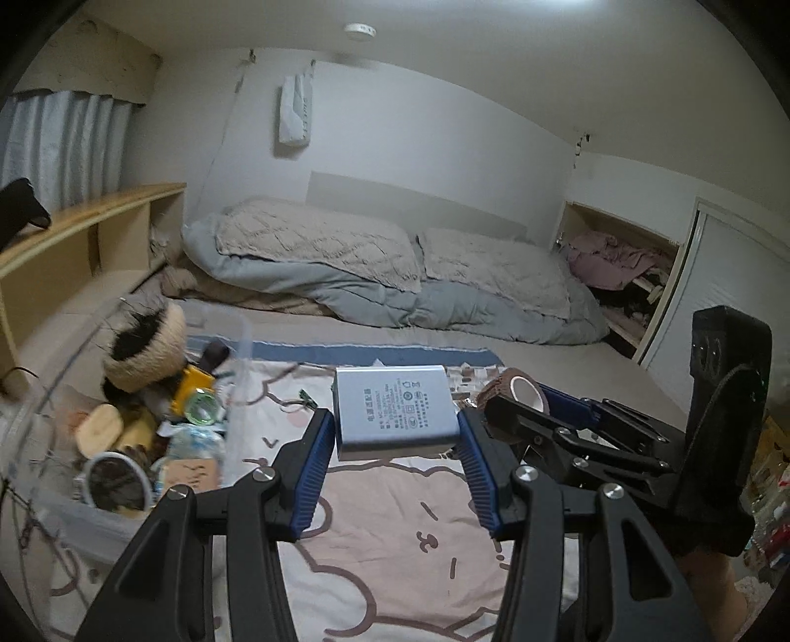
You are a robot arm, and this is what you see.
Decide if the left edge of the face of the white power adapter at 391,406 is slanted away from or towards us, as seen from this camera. towards us
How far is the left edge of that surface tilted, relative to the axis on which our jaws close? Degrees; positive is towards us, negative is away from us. 9
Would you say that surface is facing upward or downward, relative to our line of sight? upward
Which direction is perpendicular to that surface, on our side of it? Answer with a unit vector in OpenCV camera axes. (0.17, -0.59, -0.79)
